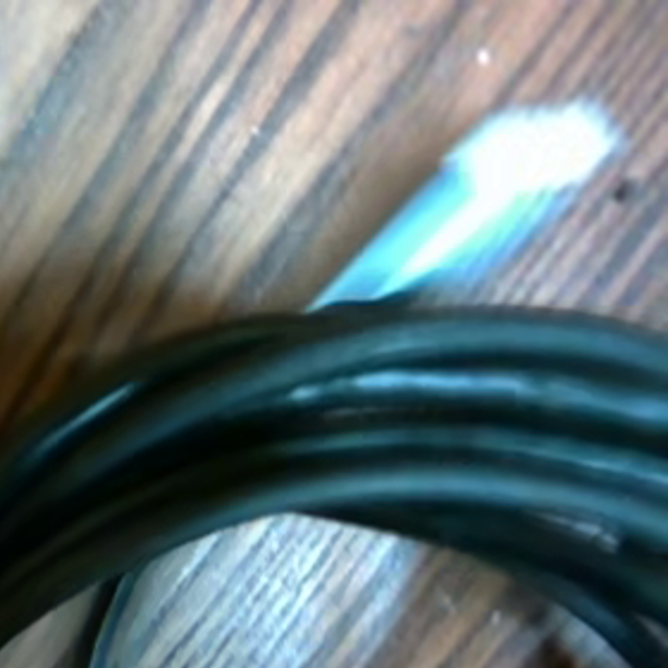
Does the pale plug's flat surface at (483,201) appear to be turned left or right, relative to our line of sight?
Right.
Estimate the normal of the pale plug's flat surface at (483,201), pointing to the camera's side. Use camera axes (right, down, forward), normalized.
x=0.46, y=0.11, z=-0.88
